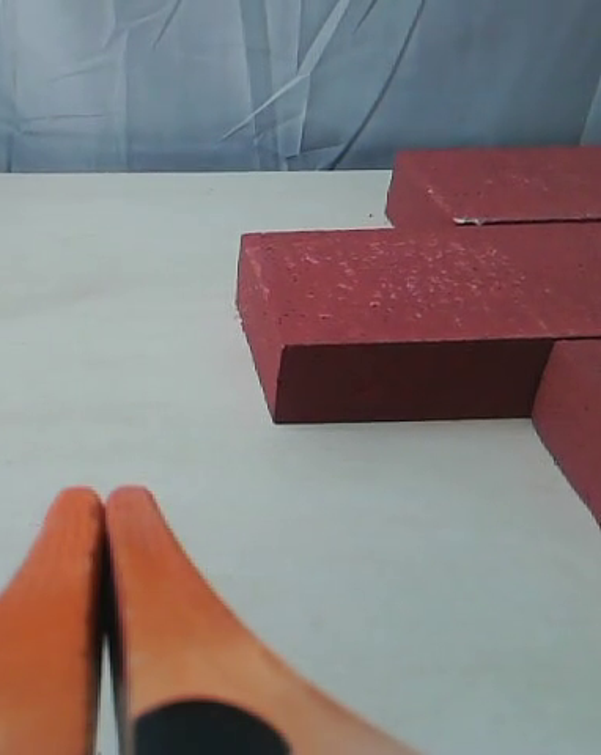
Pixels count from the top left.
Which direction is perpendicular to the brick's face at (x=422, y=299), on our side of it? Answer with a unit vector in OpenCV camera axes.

x=0.13, y=-0.80, z=-0.59

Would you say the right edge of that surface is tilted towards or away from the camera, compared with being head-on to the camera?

away

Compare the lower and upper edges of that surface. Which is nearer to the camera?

lower

